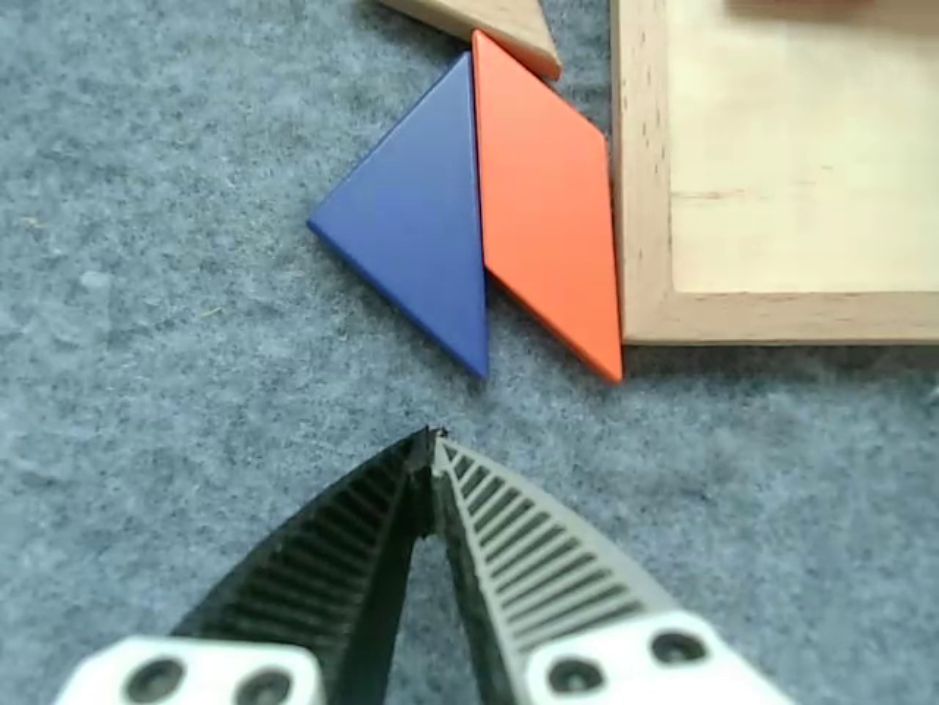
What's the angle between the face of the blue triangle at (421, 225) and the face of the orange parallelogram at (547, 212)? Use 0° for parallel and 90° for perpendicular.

2°.

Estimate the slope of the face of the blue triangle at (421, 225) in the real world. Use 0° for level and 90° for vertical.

2°.

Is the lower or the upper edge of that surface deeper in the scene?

Upper.

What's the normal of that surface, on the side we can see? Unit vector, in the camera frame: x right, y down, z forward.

x=0.00, y=-0.10, z=-0.99

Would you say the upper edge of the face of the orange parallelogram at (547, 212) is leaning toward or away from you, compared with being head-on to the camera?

Away.

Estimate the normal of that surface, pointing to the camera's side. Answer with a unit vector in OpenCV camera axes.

x=0.03, y=-0.09, z=-1.00

